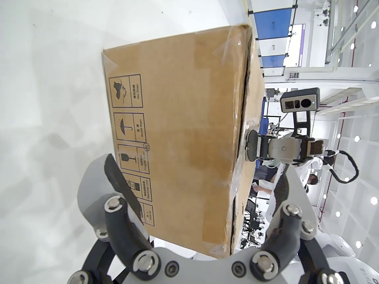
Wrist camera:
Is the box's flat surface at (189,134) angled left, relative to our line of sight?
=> Yep.
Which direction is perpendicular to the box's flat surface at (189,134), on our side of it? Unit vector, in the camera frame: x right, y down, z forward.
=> [-0.46, 0.16, -0.87]
